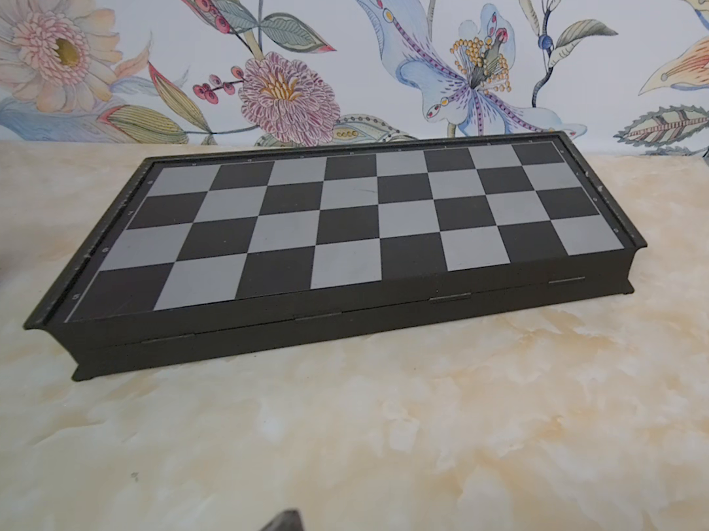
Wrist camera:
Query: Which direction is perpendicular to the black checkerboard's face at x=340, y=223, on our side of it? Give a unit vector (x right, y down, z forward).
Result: [-0.17, -0.77, -0.61]
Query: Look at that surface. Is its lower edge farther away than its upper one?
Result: No.
